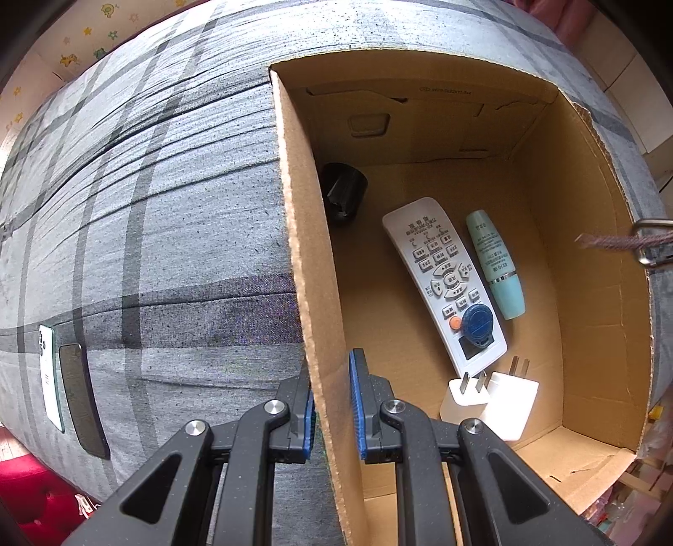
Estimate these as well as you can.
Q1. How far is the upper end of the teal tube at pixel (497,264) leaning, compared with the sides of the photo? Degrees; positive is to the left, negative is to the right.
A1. 21

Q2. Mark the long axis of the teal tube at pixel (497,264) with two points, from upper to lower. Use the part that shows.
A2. (474,211) and (515,318)

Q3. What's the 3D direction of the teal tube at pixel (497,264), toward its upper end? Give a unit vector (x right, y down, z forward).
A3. x=-0.30, y=-0.92, z=0.24

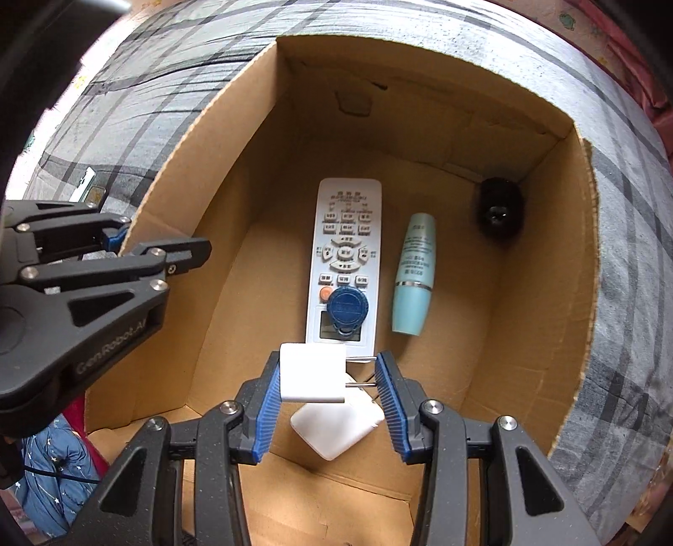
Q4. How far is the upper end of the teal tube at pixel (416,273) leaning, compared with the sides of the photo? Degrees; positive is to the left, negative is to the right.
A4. -8

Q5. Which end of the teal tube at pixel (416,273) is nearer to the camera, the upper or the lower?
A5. The lower end

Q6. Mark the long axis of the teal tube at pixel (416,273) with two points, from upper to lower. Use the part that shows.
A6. (423,213) and (405,334)

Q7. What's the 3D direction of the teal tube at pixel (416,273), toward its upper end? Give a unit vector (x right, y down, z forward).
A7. x=0.21, y=-0.95, z=0.23

